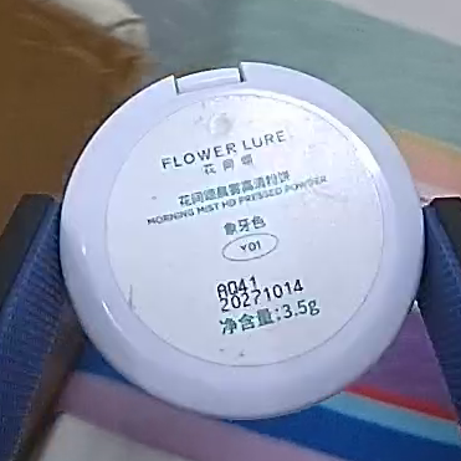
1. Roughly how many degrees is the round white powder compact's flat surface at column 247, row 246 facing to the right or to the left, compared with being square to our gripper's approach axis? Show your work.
Normal (right, down, forward): [0.03, -0.17, -0.98]
Fingers: [-0.01, -0.52, 0.86]
Result: To the right by 2 degrees.
